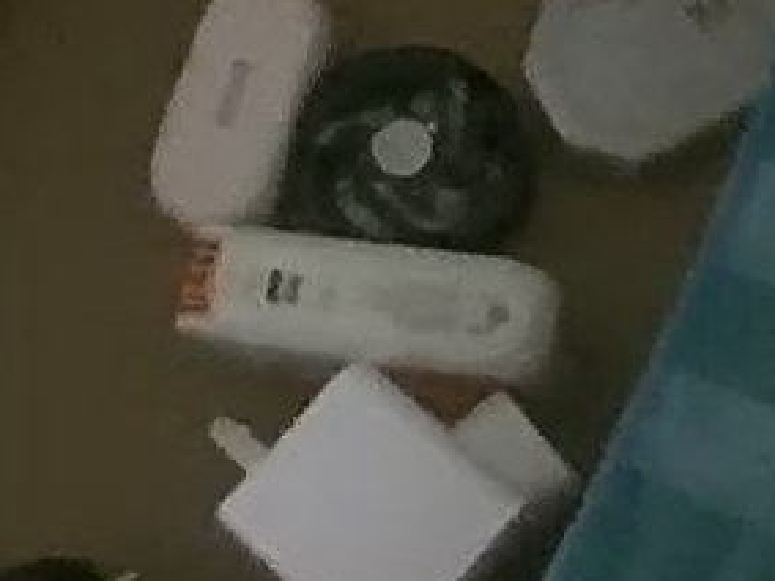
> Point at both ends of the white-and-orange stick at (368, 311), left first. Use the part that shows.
(179, 291) and (557, 326)
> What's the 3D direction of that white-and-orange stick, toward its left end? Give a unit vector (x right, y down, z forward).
[-0.95, -0.08, 0.31]
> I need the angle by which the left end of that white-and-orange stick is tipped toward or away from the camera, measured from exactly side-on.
19 degrees away
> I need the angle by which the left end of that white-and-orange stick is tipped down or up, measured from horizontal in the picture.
5 degrees up
